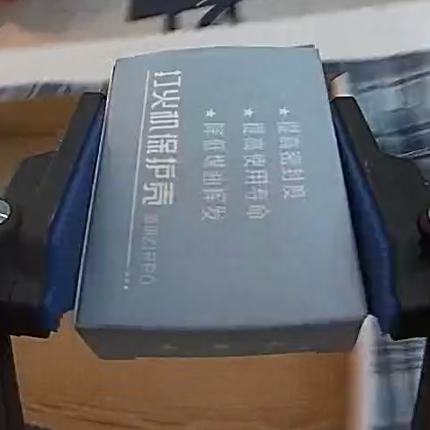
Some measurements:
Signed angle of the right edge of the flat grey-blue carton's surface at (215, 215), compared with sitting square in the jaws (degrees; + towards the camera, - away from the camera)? 3
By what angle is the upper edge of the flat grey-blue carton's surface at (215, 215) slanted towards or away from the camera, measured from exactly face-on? away by 28 degrees
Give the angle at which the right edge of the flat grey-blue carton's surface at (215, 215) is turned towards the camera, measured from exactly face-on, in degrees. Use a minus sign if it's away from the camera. 3
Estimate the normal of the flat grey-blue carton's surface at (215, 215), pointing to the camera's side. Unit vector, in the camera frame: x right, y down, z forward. x=-0.05, y=-0.47, z=-0.88
